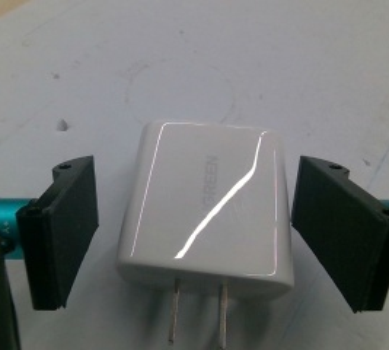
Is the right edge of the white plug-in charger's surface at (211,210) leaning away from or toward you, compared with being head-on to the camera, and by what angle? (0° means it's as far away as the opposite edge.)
8 degrees away from me
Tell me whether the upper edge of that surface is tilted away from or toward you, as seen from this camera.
away from me
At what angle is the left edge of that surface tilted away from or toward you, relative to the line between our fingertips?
0 degrees
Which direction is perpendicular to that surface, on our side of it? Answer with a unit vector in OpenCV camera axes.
[0.07, -0.50, -0.86]
